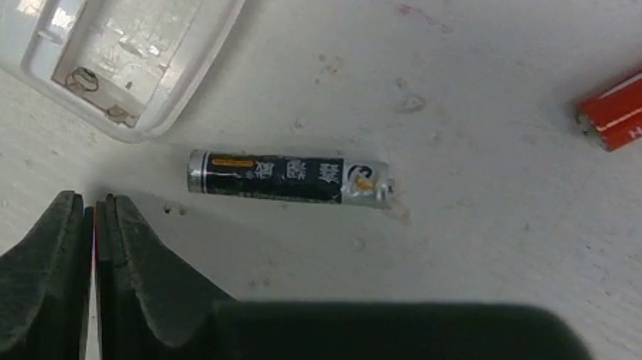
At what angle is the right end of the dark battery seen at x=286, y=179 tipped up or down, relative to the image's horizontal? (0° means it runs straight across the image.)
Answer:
4 degrees down
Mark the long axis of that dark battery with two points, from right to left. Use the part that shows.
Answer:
x=392, y=186 and x=188, y=171
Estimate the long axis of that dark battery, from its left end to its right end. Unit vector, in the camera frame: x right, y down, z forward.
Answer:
[1.00, 0.07, 0.01]
